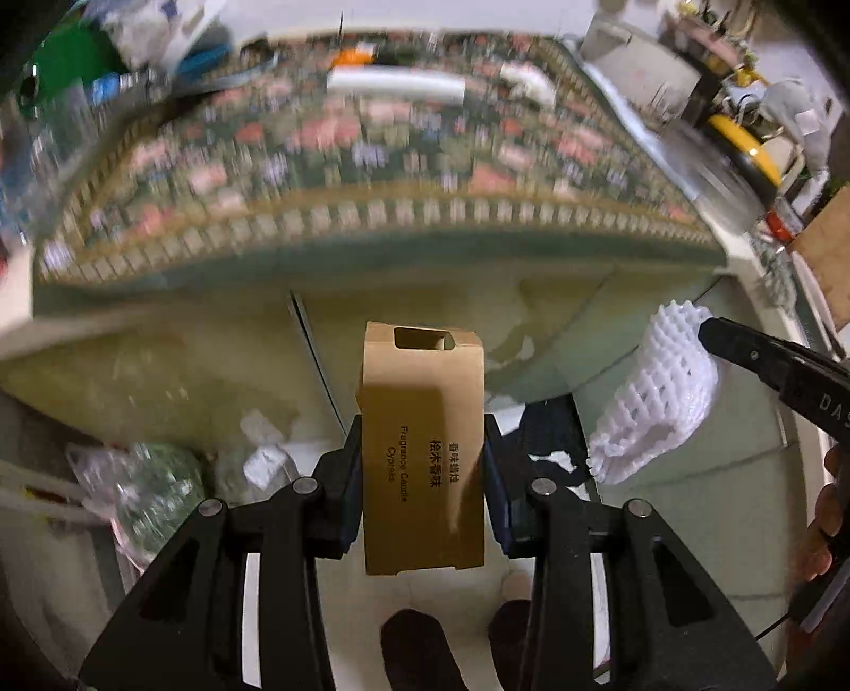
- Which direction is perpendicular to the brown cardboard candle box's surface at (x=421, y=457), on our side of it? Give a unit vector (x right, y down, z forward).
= [0.13, -0.20, -0.97]
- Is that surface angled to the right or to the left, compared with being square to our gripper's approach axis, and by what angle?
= 8 degrees right.
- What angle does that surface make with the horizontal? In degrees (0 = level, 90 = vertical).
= 14 degrees.
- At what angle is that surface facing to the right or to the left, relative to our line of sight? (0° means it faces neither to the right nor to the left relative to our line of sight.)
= 7 degrees right.
